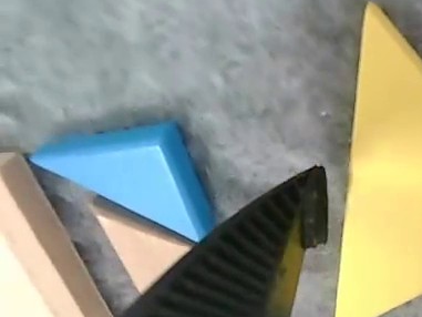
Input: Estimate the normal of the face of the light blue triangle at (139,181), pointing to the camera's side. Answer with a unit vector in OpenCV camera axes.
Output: (-0.30, 0.56, -0.77)
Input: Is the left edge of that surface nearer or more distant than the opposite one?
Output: more distant
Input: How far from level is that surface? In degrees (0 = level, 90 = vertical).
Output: 2°
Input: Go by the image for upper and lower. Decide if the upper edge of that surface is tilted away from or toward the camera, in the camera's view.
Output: toward the camera
